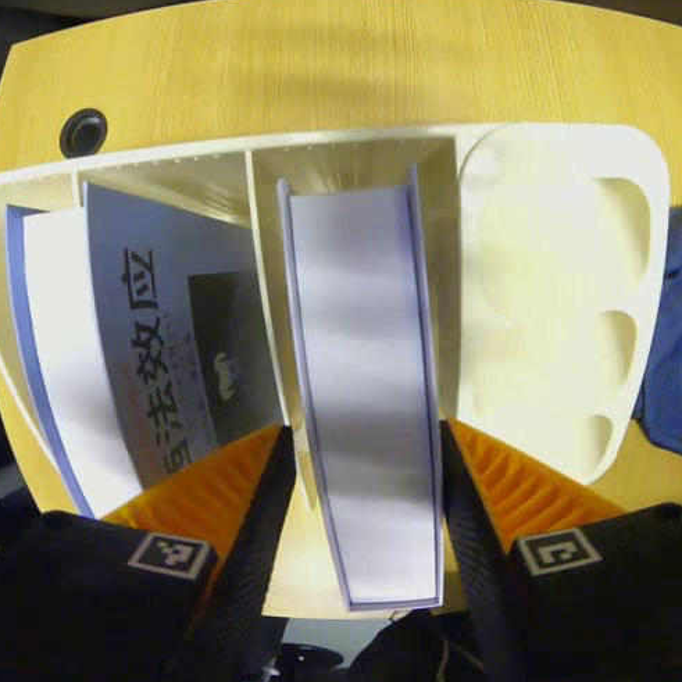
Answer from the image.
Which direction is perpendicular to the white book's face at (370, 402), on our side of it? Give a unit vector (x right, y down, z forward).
[-0.04, 0.19, -0.98]
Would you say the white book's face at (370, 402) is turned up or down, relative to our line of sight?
down
